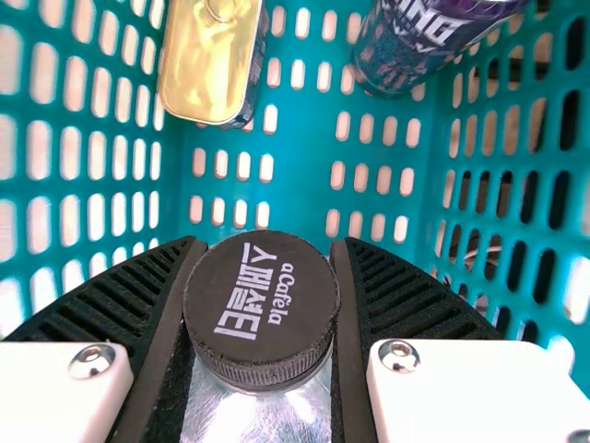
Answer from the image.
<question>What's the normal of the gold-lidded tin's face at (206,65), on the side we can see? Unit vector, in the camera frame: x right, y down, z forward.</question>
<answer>x=-0.05, y=0.18, z=-0.98</answer>
